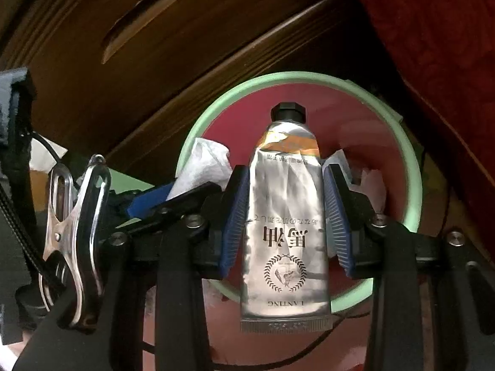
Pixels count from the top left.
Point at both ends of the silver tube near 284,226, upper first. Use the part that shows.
287,120 and 281,330
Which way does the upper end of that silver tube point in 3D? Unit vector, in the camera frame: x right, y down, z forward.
[0.09, -0.94, 0.33]
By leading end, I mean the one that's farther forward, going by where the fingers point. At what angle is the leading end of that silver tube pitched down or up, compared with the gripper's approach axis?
38° up
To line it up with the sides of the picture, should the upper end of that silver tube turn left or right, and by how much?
turn it 1° left
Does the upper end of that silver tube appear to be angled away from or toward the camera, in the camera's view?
away from the camera
